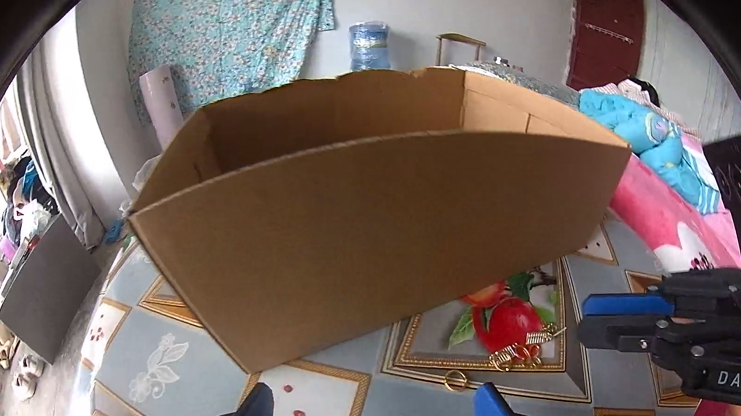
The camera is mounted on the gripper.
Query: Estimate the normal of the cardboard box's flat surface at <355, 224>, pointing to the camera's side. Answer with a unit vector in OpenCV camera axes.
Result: [0.36, 0.53, -0.77]
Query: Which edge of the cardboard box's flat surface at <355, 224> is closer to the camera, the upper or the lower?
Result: The upper edge
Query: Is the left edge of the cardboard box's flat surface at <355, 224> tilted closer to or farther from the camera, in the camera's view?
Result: Closer to the camera
